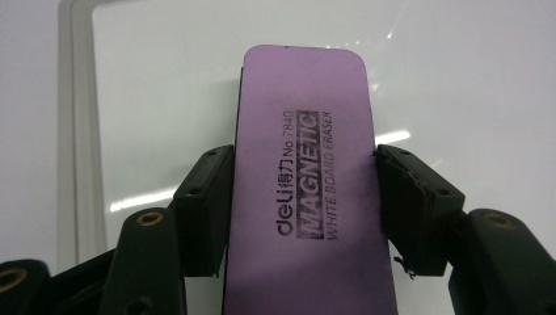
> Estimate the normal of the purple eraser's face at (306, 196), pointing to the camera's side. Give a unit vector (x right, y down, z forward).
(0.06, -0.39, -0.92)
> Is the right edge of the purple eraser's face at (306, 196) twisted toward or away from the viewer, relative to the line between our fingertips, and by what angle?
3 degrees away.
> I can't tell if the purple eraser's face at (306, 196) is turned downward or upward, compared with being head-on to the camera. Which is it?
Up.
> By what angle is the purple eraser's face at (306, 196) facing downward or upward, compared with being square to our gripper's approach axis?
41 degrees up.
